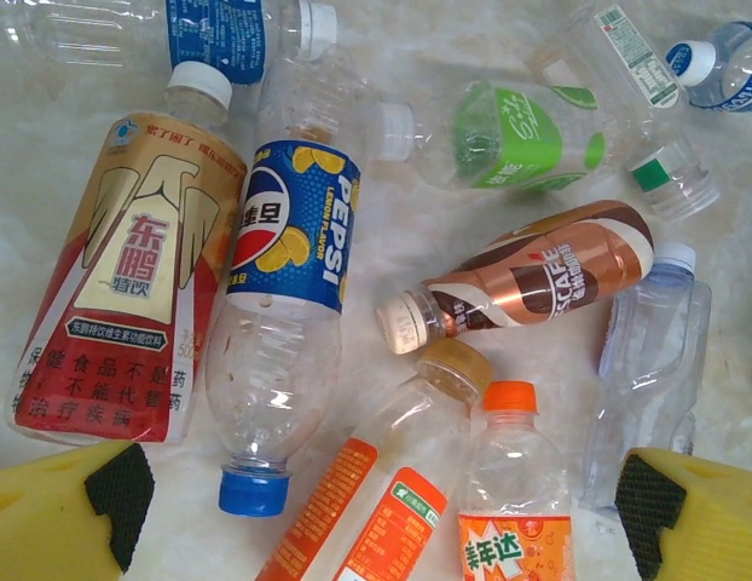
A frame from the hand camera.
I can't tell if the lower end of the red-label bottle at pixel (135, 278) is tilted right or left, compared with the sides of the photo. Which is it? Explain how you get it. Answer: Ends: lower (78, 445); upper (189, 123)
Result: left
